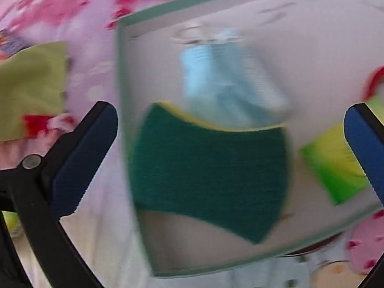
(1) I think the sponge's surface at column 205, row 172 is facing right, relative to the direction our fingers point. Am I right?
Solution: no
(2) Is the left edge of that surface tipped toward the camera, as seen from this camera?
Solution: no
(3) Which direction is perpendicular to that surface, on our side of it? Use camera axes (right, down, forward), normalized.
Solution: [-0.28, 0.05, -0.96]
